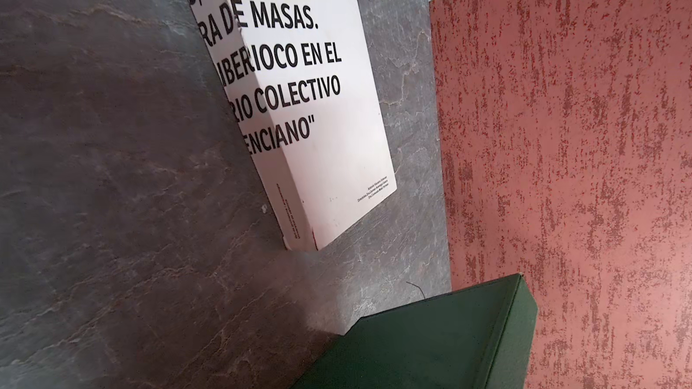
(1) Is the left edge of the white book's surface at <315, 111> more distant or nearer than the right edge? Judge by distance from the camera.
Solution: Nearer.
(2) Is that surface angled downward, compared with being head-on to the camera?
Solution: No.
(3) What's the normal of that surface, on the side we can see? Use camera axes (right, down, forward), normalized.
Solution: [0.76, -0.08, -0.64]
